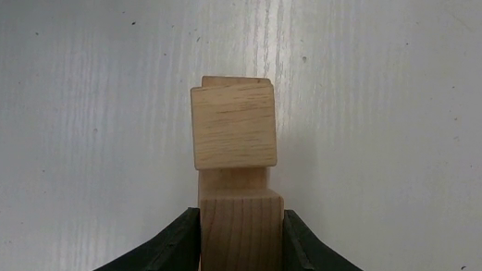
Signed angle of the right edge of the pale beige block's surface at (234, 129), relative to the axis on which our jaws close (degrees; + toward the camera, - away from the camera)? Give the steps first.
Normal (right, down, forward): x=-0.02, y=-0.04, z=-1.00
Line between the fingertips: x=1.00, y=0.00, z=-0.05
Result: -1

